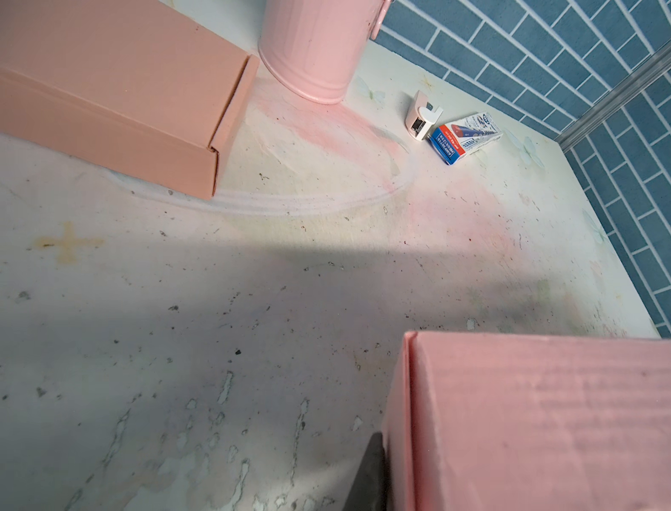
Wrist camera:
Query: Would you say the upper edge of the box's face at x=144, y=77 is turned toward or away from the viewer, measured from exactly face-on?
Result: Away from the viewer.
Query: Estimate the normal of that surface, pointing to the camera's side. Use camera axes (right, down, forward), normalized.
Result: (0.37, -0.47, -0.80)
